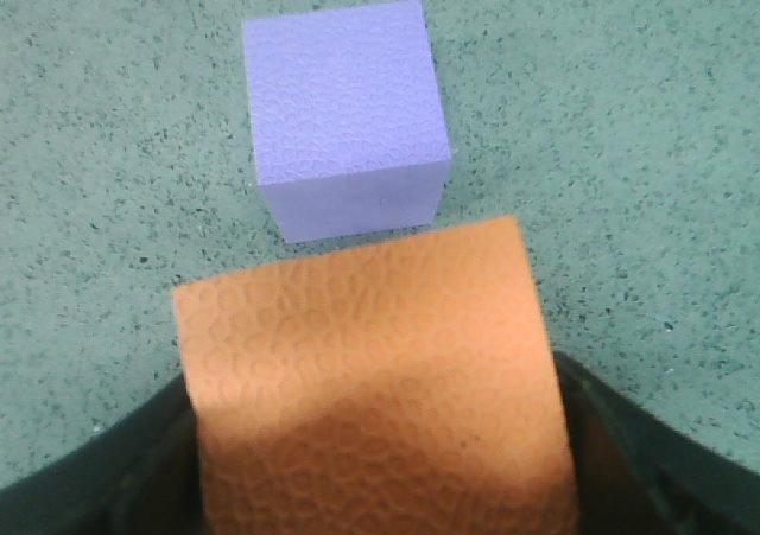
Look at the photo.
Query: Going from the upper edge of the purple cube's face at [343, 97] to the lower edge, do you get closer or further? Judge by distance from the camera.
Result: Closer.
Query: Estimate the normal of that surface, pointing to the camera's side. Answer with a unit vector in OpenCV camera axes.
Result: (0.00, -0.28, -0.96)
